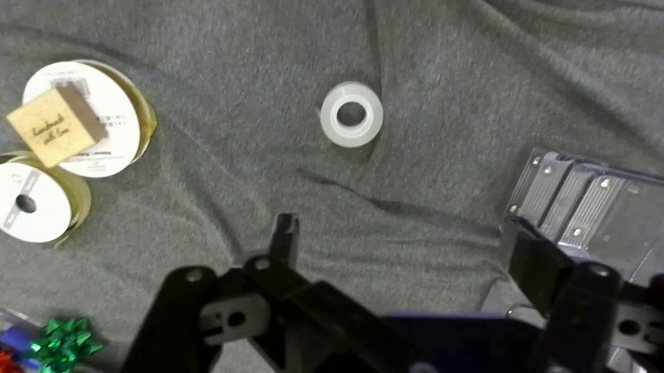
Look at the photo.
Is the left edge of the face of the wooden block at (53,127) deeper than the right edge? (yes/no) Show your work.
Normal (right, down, forward): (-0.10, 0.25, -0.96)
Result: yes
